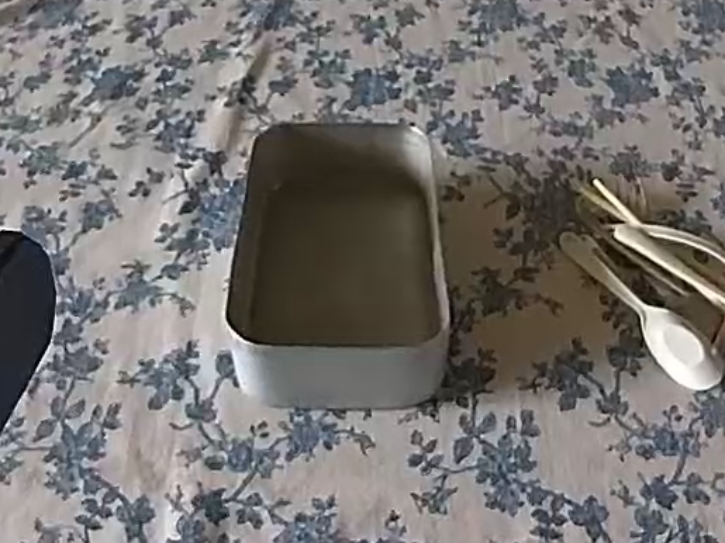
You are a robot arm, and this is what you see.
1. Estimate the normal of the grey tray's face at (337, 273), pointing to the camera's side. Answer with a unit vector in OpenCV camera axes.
[-0.01, -0.70, -0.71]
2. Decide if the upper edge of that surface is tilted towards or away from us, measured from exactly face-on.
away
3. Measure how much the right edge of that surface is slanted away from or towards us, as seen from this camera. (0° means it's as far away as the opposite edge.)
2° towards
